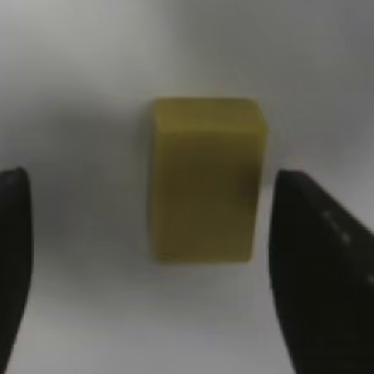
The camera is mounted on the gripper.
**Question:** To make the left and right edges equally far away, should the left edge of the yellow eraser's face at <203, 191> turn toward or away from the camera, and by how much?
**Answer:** turn it 10° away from the camera

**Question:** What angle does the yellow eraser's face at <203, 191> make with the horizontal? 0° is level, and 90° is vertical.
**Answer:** 4°

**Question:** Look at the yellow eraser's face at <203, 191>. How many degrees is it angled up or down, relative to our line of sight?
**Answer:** 32° down

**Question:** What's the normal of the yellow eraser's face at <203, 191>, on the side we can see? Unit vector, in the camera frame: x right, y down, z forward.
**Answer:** x=0.12, y=0.51, z=-0.85

